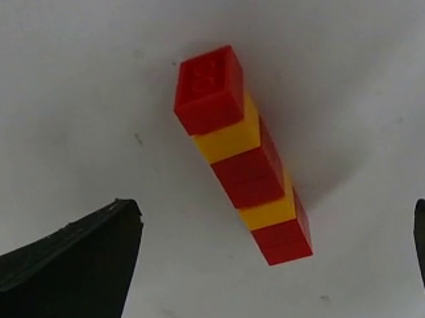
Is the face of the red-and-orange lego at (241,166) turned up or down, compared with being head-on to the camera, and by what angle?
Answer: 38° down
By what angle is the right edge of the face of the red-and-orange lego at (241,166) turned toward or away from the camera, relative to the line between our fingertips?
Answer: 3° away from the camera
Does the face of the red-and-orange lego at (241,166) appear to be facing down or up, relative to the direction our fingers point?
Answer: up
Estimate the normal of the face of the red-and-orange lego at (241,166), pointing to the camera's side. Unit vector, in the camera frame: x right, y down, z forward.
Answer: [-0.07, 0.60, -0.79]
